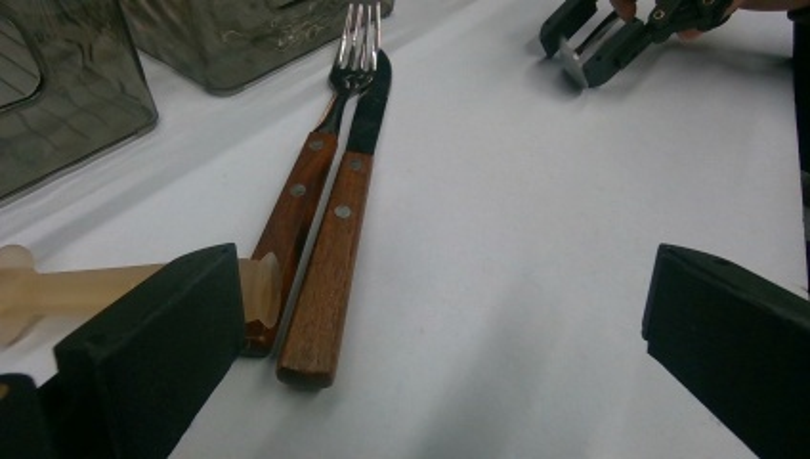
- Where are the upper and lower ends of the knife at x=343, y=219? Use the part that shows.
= x=384, y=53 and x=302, y=386
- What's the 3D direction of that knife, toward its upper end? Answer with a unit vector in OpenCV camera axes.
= (0.07, -0.71, 0.70)
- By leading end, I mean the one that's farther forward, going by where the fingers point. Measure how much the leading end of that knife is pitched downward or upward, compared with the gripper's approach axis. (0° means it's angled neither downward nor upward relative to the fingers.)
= upward by 28°
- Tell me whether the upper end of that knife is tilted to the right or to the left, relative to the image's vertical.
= to the right
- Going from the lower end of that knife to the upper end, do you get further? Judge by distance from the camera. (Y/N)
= Y
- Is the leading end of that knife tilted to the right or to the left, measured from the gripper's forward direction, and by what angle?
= to the right by 4°
